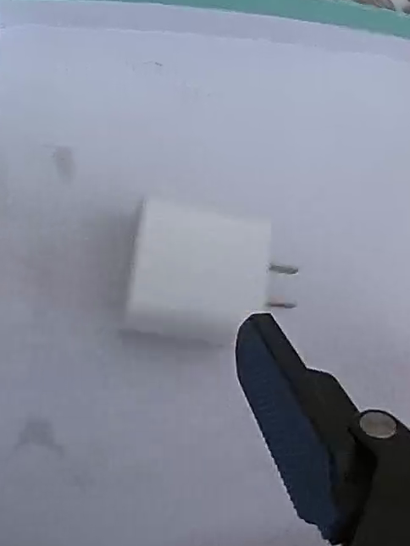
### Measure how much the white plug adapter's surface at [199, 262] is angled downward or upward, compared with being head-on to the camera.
11 degrees upward

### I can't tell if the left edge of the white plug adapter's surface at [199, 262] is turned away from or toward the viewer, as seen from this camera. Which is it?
toward the viewer

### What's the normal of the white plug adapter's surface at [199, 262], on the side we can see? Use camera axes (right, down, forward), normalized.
(0.29, -0.17, -0.94)

